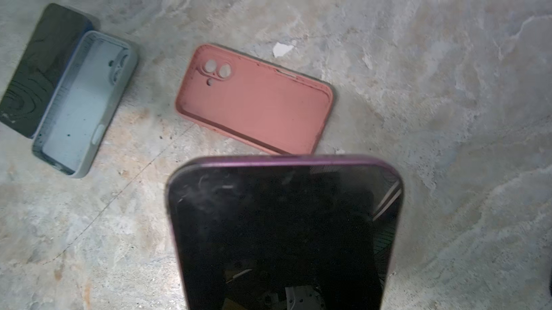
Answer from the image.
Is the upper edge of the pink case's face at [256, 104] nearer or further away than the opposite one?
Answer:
Further away.
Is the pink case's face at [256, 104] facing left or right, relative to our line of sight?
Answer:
Left.
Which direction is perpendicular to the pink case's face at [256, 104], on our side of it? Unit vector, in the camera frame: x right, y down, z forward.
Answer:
[-0.19, -0.29, -0.94]
